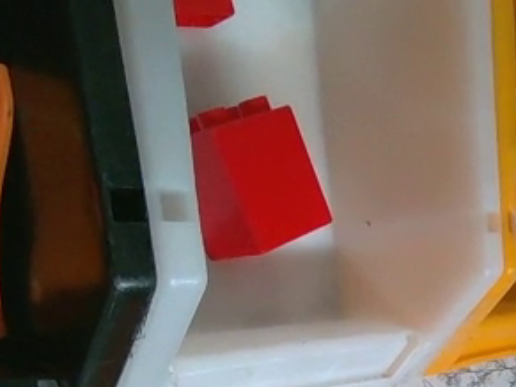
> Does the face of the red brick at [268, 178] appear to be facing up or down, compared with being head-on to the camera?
Up
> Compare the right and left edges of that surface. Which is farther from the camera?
Right
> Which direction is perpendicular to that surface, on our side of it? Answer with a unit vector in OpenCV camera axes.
(0.52, -0.12, -0.85)
